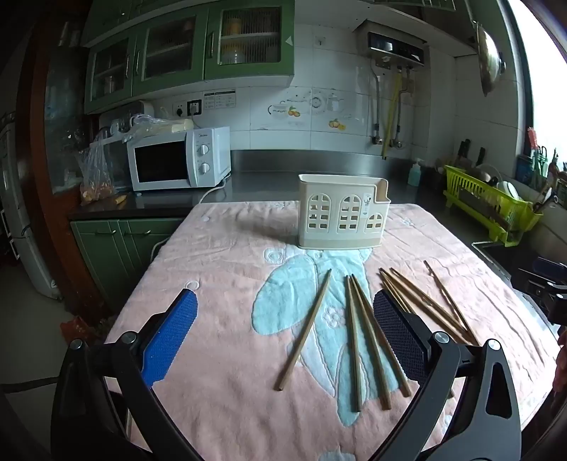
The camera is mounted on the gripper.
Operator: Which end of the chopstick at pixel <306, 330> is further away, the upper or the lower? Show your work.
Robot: Ends: upper <331, 269>; lower <278, 390>
Axis, lower to upper (right, down, forward): [0.39, -0.45, 0.80]
Result: the upper end
